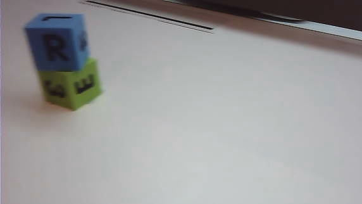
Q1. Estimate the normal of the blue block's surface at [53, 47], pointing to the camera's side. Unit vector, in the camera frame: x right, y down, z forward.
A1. x=0.02, y=0.53, z=-0.85

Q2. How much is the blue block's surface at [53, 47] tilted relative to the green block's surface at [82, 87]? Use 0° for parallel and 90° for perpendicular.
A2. 60 degrees.

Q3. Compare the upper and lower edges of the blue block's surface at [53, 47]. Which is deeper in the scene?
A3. The lower edge.

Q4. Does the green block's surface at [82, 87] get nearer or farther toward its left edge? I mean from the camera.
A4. Nearer.

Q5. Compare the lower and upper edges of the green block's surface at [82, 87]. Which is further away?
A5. The lower edge.

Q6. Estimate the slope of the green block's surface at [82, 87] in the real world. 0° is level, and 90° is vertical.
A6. 90 degrees.

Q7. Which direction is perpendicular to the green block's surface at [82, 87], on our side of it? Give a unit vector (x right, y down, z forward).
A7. x=0.88, y=0.25, z=-0.41

